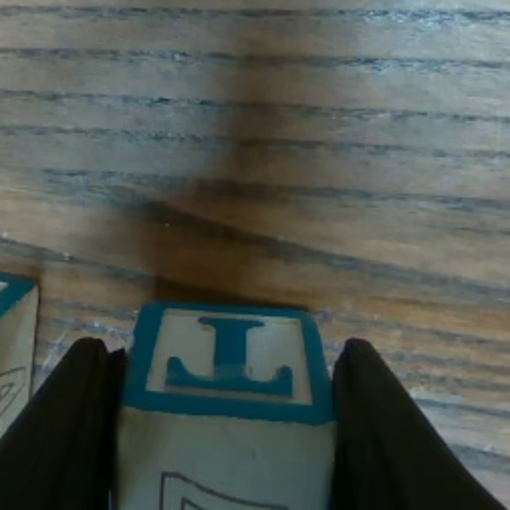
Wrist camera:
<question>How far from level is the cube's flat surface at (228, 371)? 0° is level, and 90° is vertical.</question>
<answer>85 deg.</answer>
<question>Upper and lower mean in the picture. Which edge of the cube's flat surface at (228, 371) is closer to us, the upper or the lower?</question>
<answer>Lower.</answer>
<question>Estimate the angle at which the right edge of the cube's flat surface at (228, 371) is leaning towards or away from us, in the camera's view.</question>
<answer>Away by 7 deg.</answer>
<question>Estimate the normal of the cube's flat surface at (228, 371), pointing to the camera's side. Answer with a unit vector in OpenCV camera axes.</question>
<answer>x=0.08, y=-0.92, z=-0.39</answer>
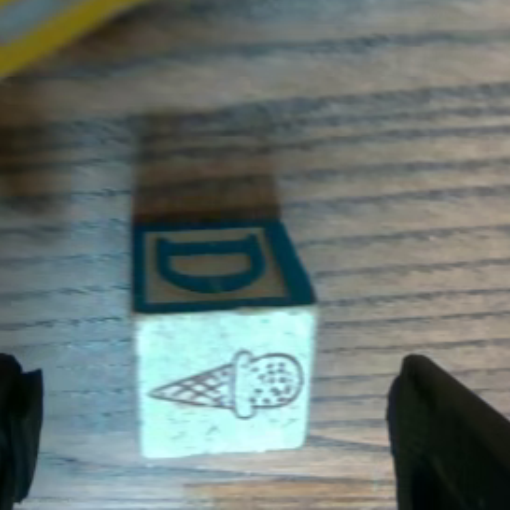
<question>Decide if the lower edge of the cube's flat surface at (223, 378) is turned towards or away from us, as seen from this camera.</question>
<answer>Away.</answer>
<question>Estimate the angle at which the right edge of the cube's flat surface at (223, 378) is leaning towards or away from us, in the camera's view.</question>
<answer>Away by 8 deg.</answer>
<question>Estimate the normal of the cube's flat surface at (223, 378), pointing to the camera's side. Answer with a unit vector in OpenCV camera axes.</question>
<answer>x=0.16, y=0.51, z=-0.85</answer>
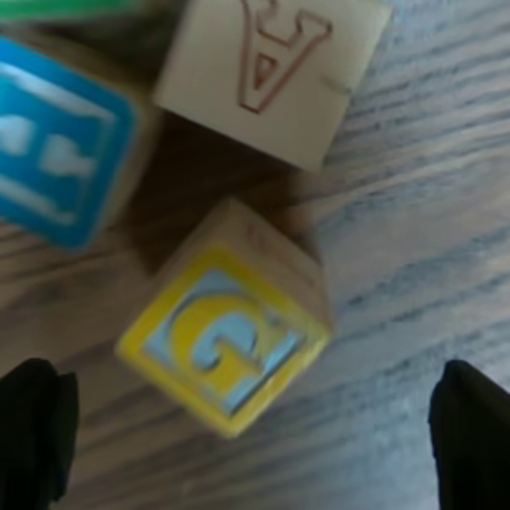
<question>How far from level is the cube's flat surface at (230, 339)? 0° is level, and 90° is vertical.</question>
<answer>2 deg.</answer>
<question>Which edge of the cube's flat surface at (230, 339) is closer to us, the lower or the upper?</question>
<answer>Upper.</answer>
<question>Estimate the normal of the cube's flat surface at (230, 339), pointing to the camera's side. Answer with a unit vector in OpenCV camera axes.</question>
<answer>x=-0.04, y=0.36, z=-0.93</answer>
